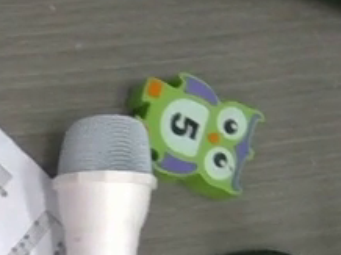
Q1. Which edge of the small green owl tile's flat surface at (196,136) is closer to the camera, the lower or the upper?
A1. Lower.

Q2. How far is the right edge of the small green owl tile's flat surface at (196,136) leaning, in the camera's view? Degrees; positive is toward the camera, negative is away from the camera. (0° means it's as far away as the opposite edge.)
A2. -31

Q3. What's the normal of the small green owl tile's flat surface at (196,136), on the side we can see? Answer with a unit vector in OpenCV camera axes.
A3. (0.48, -0.25, -0.84)

